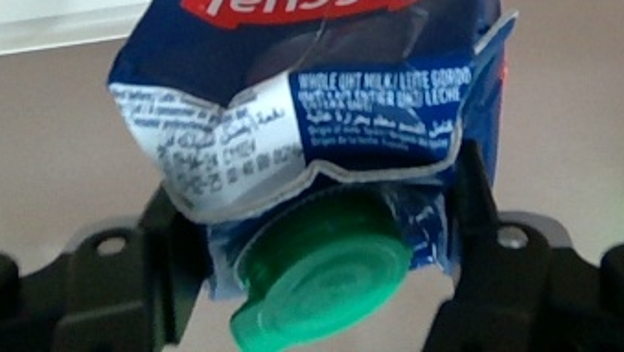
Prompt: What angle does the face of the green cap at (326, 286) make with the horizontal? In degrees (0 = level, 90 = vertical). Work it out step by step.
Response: Normal (right, down, forward): (0.17, 0.68, -0.71)
Up: (-0.07, 0.72, -0.69)
Result: 14 deg

